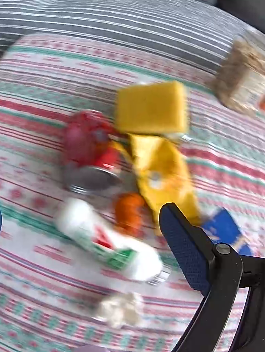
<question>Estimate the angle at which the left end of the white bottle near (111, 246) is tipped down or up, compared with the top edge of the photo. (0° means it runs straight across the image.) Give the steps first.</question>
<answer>Ends: left (58, 209); right (166, 279)
Result: 33° up.</answer>
